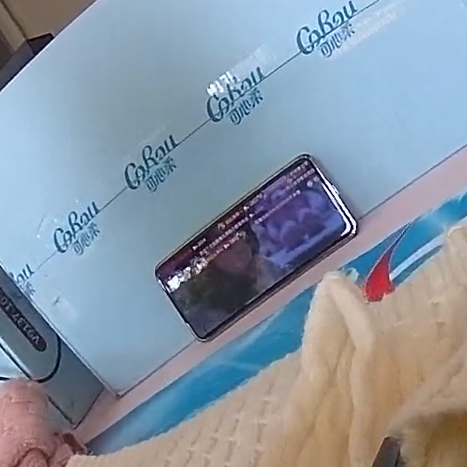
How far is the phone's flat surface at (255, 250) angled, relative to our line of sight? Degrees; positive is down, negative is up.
3
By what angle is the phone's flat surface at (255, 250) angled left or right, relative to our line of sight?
16° left
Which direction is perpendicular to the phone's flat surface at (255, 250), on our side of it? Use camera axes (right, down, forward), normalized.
[-0.31, 0.02, -0.95]
